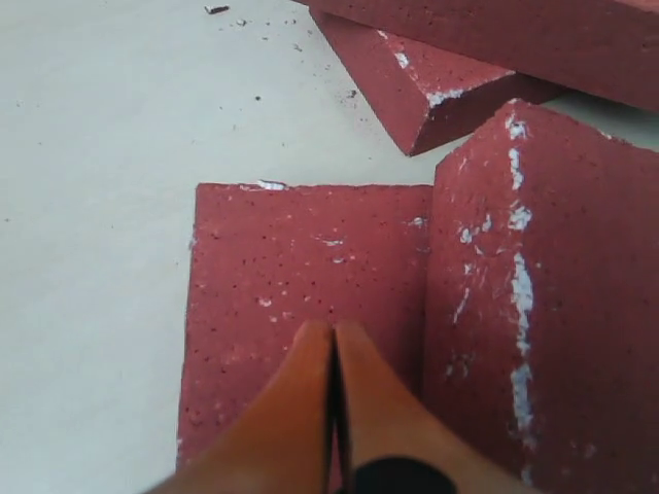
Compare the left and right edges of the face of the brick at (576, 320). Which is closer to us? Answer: the left edge
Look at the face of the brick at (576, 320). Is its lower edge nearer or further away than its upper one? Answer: nearer
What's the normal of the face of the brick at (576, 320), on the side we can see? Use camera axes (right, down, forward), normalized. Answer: x=0.30, y=-0.33, z=-0.90
